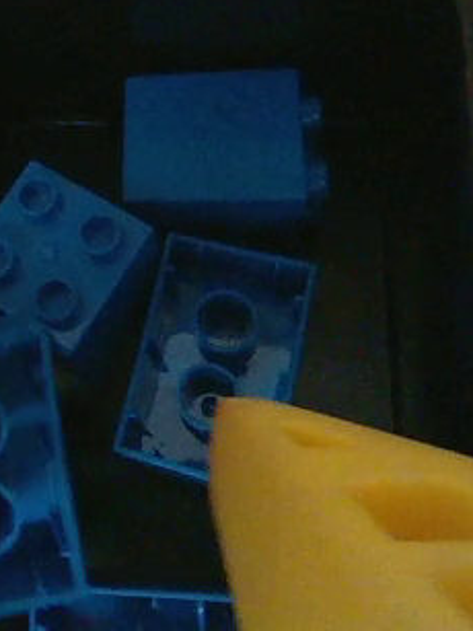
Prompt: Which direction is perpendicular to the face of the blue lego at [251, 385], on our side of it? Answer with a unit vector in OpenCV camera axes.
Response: (-0.02, -0.23, -0.97)

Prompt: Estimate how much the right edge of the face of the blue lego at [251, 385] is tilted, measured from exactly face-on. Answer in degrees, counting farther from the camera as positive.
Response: 0

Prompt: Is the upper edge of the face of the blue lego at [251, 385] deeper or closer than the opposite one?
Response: deeper

